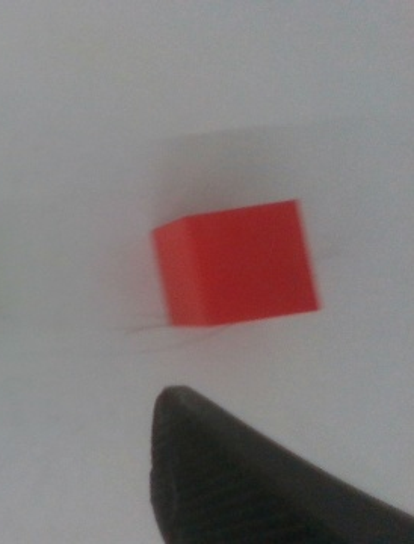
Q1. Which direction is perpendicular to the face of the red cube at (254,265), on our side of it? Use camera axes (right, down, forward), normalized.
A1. x=0.19, y=-0.16, z=-0.97

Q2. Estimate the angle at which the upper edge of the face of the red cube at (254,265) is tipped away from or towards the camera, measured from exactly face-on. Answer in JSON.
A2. {"direction": "away", "degrees": 10}

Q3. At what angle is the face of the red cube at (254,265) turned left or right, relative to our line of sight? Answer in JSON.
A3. {"direction": "right", "degrees": 14}

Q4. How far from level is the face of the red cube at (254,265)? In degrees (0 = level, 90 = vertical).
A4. 9°

